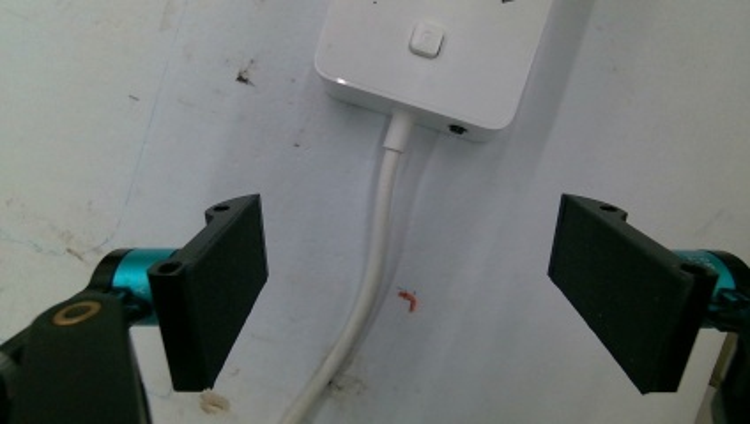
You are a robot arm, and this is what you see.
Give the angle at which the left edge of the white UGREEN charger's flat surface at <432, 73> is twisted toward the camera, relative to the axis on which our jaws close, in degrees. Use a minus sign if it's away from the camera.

-3

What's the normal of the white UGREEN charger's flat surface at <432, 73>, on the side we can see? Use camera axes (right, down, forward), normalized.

[-0.05, 0.01, -1.00]

